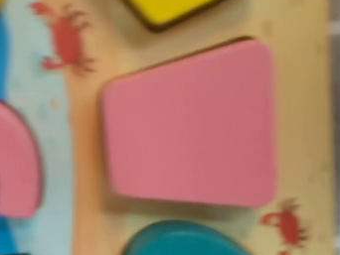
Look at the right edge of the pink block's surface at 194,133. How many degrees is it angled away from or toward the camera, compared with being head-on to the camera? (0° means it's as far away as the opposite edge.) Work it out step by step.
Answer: Normal (right, down, forward): [0.08, 0.15, -0.99]
Result: 7 deg away from the camera
